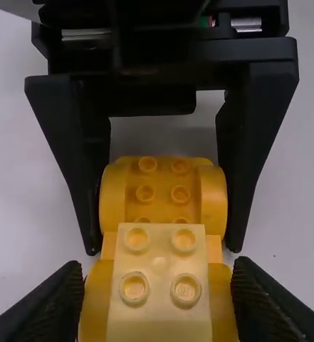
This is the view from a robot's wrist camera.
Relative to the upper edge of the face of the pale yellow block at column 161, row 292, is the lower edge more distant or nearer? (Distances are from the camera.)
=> Nearer
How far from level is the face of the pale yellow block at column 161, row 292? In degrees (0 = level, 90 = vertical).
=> 2°
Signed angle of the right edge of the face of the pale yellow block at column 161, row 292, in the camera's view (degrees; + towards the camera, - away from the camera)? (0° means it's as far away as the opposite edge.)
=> 1
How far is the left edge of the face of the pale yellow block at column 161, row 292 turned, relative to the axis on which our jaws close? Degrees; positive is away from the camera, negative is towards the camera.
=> 1
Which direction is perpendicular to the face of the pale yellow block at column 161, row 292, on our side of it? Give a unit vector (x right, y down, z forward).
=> x=-0.03, y=-0.53, z=-0.85
